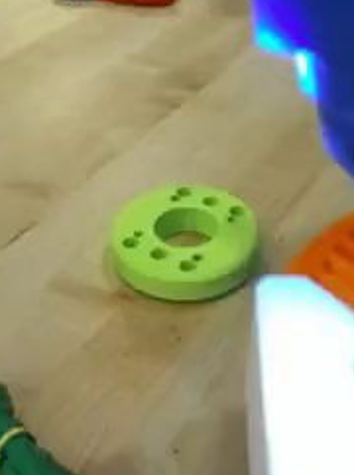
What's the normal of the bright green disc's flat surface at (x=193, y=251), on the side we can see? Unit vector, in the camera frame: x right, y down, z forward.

[-0.03, -0.76, -0.65]

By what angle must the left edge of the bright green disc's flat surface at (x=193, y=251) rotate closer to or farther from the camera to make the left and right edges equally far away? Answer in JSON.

{"turn": "closer", "degrees": 1}

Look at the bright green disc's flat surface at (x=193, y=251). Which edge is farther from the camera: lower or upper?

Upper

